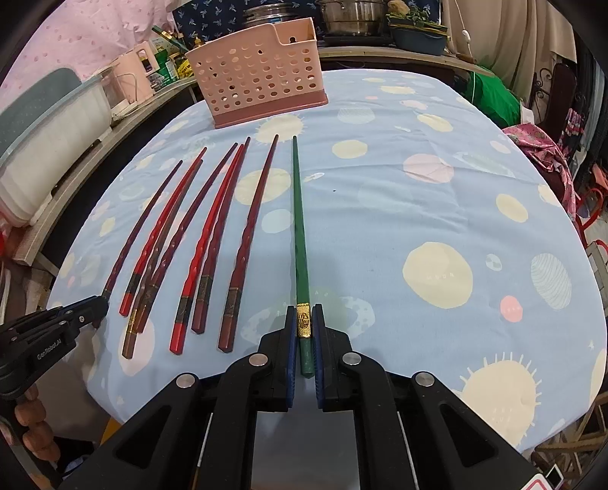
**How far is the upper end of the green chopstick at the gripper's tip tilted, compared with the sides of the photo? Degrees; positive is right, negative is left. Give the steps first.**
Ends: upper (295,136); lower (307,378)
Result: -3

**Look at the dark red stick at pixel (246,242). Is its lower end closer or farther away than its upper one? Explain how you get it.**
Ends: lower (224,352); upper (277,134)
Axis, upper to lower (right, down, forward): [-0.05, 0.80, -0.60]
Result: Closer.

